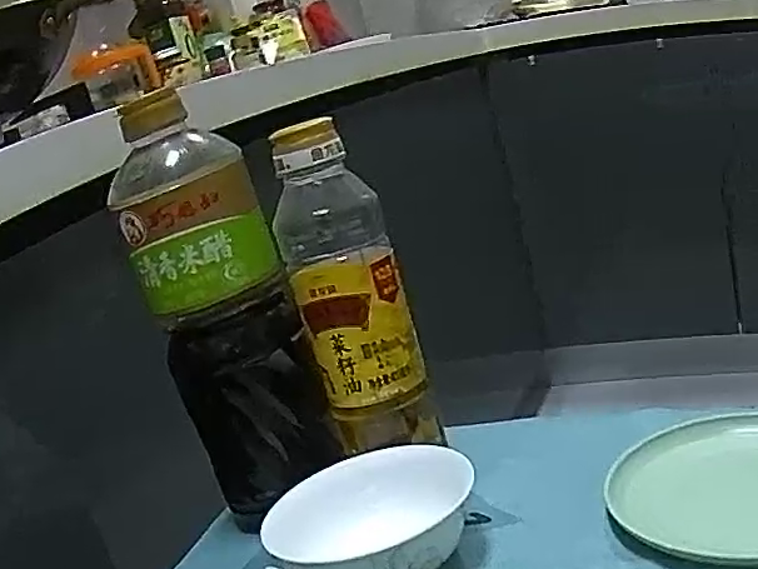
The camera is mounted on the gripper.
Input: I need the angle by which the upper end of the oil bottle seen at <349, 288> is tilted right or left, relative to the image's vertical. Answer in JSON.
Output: {"direction": "left", "degrees": 16}
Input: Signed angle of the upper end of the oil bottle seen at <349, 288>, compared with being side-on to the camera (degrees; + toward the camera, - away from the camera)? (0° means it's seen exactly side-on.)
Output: 8
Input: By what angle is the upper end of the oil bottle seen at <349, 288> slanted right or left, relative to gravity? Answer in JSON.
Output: {"direction": "right", "degrees": 1}
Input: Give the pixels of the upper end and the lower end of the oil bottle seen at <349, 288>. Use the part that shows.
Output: <300, 123> and <398, 455>
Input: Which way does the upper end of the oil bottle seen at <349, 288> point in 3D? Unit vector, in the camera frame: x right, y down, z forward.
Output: [-0.27, -0.95, -0.14]
